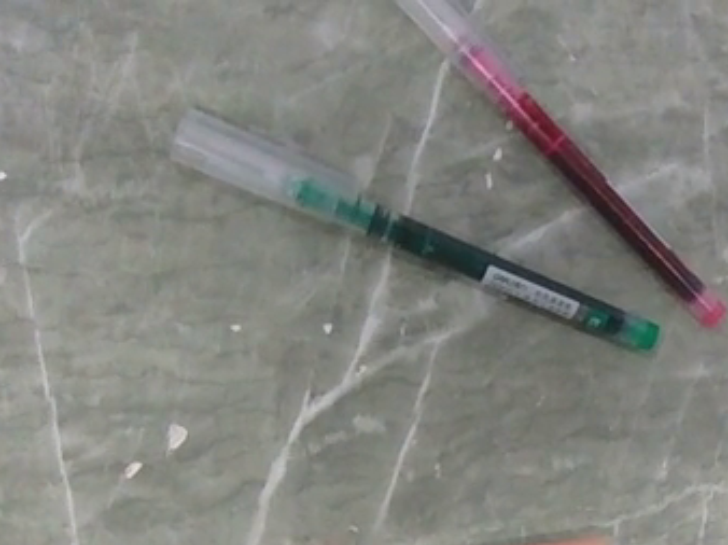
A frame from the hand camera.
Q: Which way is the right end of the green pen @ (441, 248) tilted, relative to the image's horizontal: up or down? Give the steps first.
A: Ends: right (656, 347); left (178, 126)
Result: Down.
